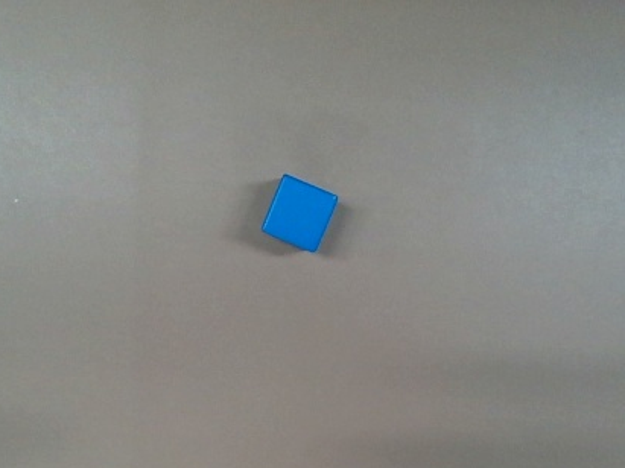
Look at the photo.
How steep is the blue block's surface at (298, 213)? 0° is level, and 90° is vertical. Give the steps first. Normal (right, down, forward): (0.11, 0.02, -0.99)
Up: (0.08, 0.03, -1.00)
Result: 2°
